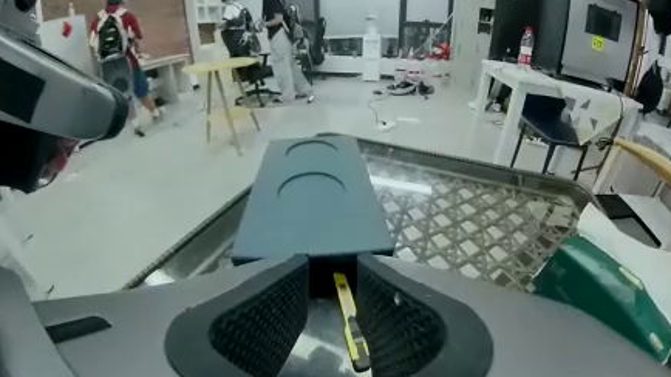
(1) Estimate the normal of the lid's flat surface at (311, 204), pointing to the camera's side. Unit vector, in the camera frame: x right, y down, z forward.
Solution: (-0.01, -0.79, -0.62)
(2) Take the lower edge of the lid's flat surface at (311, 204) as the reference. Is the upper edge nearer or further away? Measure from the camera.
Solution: further away
